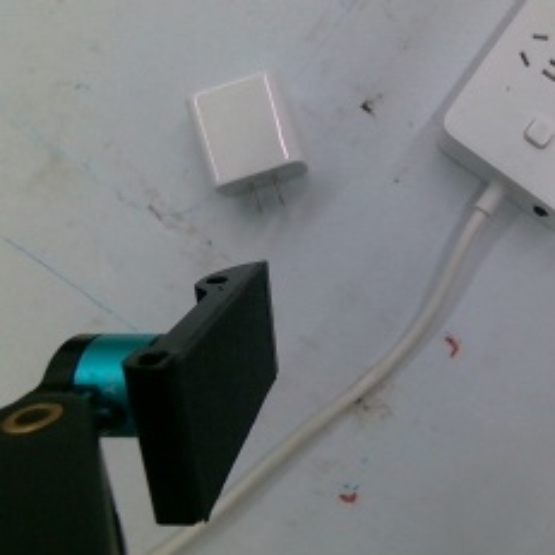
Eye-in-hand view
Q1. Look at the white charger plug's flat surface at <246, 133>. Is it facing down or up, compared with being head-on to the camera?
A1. Up

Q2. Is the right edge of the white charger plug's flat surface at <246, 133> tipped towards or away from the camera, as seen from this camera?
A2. Towards

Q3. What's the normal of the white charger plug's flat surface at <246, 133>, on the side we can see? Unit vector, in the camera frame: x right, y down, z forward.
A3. x=-0.24, y=-0.10, z=-0.97

